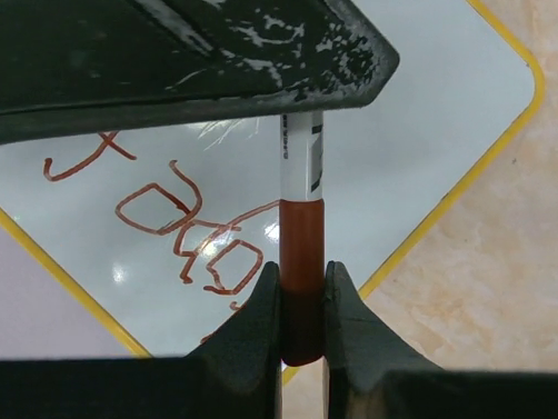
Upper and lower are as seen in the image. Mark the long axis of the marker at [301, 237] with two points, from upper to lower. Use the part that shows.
[302, 112] and [301, 366]

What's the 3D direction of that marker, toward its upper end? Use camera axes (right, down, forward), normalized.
(-0.01, -0.98, -0.18)

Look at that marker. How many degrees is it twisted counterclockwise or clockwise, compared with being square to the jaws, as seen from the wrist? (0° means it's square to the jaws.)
0°.

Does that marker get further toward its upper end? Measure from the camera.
No.

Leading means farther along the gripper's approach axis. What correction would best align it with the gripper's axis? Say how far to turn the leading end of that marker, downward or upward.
Turn it downward by 51°.

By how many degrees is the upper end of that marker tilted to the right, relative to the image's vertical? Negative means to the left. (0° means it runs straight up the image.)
0

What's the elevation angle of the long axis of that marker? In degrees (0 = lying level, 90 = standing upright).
18°.

